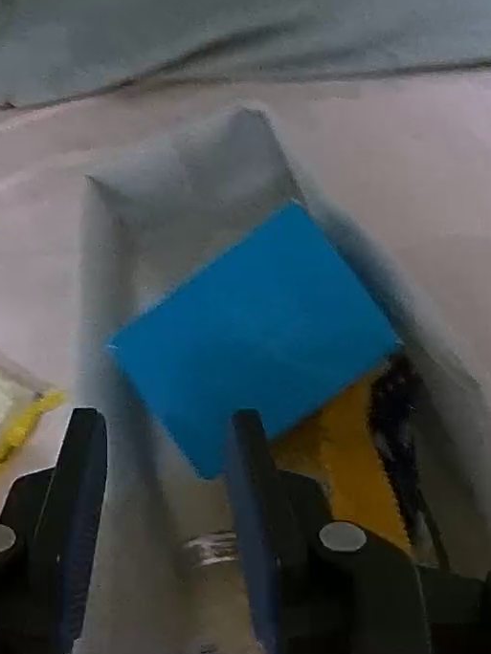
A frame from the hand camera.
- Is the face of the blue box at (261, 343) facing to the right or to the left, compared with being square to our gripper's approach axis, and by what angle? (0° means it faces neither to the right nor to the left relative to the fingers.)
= 23° left
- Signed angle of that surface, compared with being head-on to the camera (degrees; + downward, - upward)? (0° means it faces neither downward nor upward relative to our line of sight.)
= -1
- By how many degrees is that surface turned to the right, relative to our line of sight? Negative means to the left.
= -11
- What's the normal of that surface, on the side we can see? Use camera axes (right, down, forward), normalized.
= x=-0.21, y=-0.05, z=-0.98
